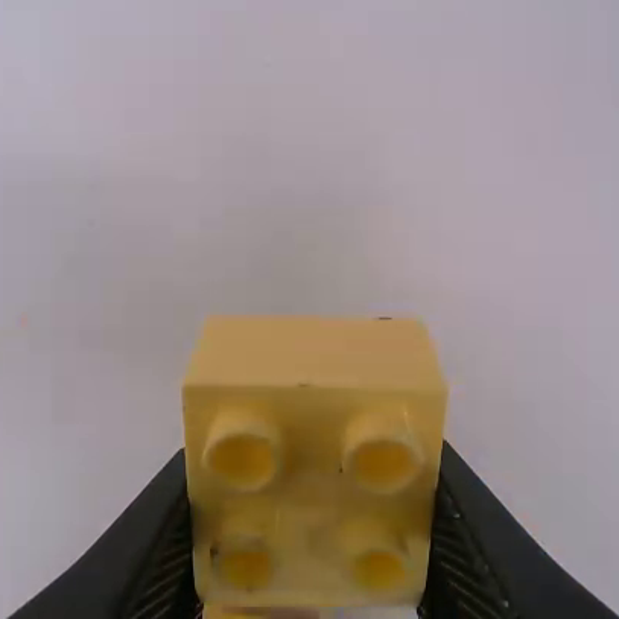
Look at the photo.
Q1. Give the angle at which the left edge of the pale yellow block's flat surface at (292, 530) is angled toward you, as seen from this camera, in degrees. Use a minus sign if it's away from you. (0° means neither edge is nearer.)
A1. 0

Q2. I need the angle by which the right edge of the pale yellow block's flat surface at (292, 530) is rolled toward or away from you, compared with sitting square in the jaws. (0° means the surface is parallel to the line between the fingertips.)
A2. away from me by 1 degree

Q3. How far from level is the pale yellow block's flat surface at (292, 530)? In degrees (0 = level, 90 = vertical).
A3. 8 degrees

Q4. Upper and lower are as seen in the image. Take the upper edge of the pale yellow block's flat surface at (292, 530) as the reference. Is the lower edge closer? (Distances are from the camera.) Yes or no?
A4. no

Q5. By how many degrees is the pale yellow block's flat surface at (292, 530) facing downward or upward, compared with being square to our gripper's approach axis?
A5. upward by 15 degrees

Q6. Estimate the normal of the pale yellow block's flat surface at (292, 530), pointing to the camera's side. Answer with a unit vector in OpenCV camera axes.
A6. (0.02, 0.27, -0.96)

